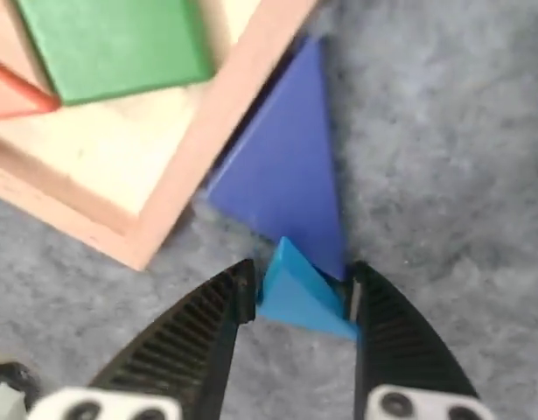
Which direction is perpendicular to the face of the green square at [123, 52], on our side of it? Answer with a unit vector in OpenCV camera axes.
(-0.08, 0.51, -0.86)
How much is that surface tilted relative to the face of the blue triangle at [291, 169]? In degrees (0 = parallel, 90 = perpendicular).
1°.
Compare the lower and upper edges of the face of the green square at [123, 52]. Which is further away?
Lower.
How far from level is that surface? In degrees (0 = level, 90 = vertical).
1°.
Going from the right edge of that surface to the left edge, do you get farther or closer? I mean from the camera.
Farther.
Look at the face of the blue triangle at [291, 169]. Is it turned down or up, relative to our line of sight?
Down.
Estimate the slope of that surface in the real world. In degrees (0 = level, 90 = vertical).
1°.
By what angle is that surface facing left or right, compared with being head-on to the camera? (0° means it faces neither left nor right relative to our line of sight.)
1° left.
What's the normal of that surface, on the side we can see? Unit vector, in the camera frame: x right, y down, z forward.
(-0.07, 0.49, -0.87)
